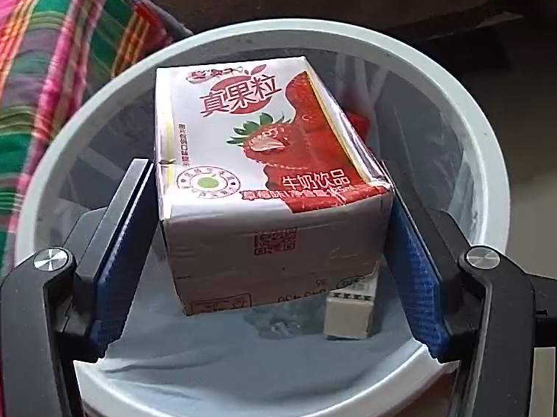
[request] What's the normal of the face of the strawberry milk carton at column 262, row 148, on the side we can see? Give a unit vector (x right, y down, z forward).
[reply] [0.04, -0.64, -0.77]
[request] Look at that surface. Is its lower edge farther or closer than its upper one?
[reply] Closer
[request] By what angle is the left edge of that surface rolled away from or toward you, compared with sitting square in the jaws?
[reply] 0°
